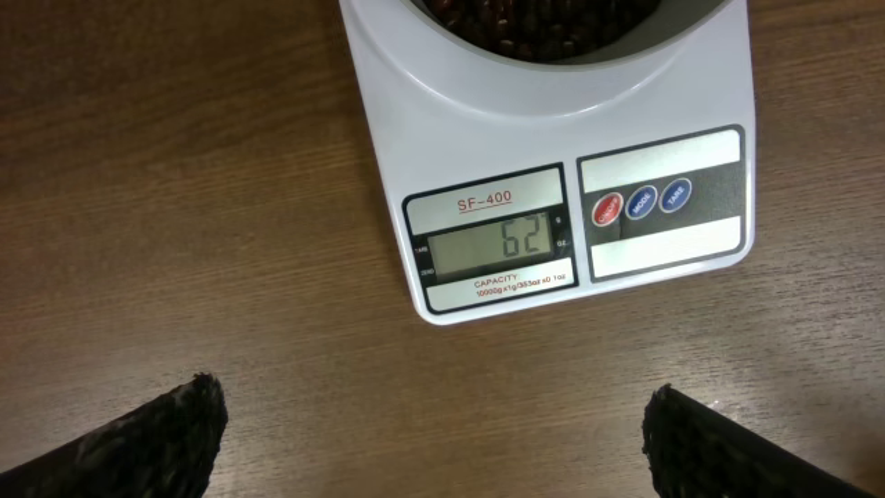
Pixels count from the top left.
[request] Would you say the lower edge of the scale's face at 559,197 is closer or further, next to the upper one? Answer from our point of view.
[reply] further
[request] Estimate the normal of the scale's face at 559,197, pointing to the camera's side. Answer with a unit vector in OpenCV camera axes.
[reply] (0.01, 0.30, -0.95)
